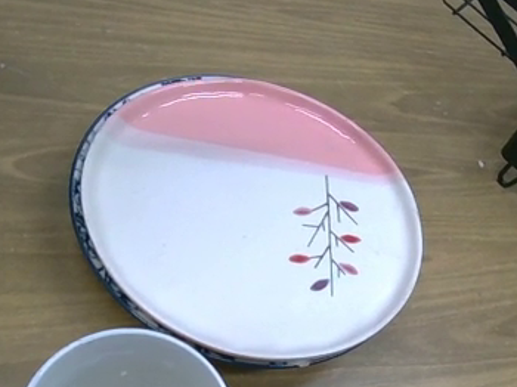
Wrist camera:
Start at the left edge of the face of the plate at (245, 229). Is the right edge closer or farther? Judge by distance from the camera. Farther
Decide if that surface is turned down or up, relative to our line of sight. Up
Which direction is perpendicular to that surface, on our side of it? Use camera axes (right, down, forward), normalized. [0.23, -0.64, -0.74]
